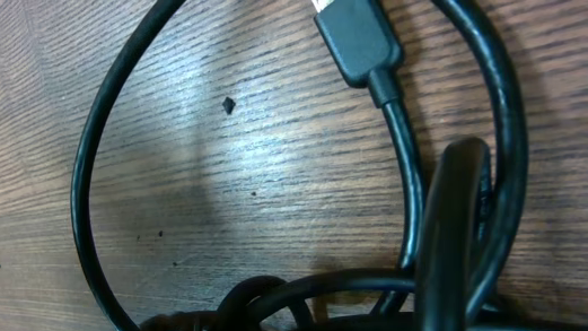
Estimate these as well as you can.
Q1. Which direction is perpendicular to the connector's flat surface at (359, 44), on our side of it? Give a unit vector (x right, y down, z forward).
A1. [-0.34, 0.13, -0.93]

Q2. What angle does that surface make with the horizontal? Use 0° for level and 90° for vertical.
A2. 3 degrees

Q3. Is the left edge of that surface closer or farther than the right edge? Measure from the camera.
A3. farther

